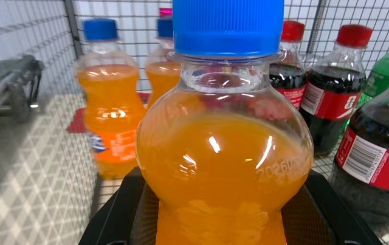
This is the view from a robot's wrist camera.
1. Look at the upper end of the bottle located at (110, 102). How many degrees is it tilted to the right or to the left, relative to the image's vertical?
6° left
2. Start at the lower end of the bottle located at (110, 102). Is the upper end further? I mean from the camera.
No
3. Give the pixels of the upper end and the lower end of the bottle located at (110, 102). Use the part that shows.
(101, 18) and (118, 177)
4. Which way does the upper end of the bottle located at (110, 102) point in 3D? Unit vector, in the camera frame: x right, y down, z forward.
[0.00, -0.97, -0.22]
